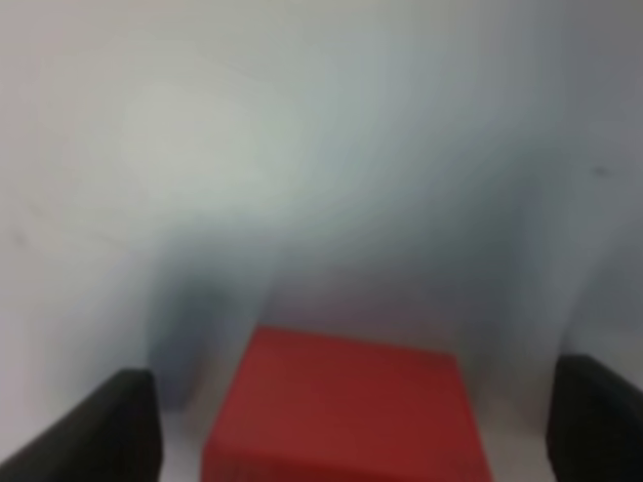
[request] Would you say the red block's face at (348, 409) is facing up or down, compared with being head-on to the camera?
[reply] up
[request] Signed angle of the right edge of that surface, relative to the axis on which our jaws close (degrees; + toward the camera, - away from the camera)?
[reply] -6
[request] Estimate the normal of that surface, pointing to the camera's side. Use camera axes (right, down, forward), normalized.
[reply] x=0.12, y=-0.95, z=-0.29
